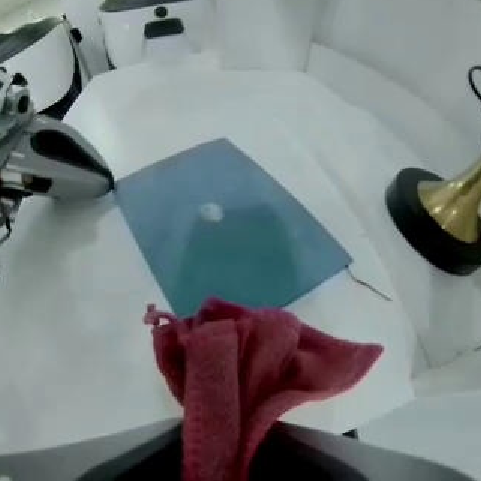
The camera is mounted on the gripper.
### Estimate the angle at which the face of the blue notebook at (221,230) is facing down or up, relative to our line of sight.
41° up

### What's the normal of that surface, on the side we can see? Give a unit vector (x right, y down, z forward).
(0.01, -0.61, -0.79)

